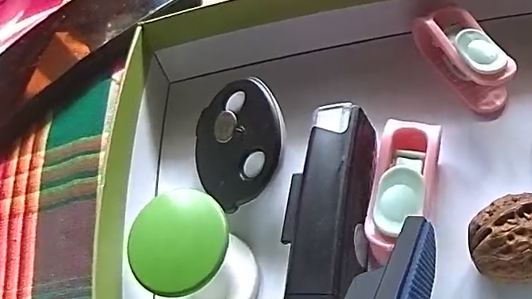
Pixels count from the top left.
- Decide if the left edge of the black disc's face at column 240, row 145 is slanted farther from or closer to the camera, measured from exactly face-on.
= farther from the camera
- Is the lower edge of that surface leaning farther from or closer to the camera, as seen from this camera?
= closer to the camera
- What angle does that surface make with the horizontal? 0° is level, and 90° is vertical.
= 27 degrees
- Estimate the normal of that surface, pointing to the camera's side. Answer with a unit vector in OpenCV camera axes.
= [-0.63, -0.28, -0.72]
